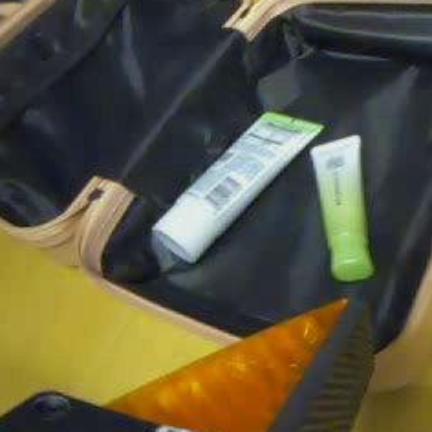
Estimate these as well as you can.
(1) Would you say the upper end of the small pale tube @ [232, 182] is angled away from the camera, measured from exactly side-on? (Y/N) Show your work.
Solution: Ends: upper [304, 111]; lower [163, 254]
Axis, lower to upper (right, down, forward): [0.61, -0.71, 0.36]
Result: Y
